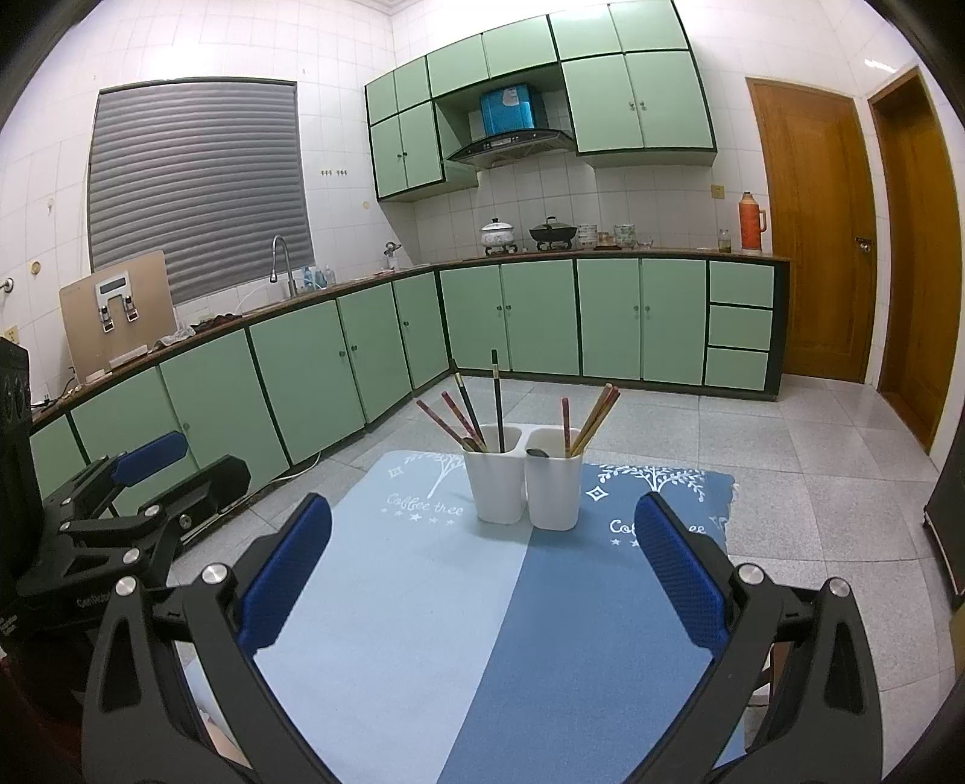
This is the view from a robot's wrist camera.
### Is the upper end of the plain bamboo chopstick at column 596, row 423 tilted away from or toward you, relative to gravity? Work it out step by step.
Ends: upper column 619, row 389; lower column 573, row 455
Axis, lower to upper (right, down, forward): [0.25, -0.70, -0.66]
Up: [-0.13, -0.91, -0.40]
Result: toward

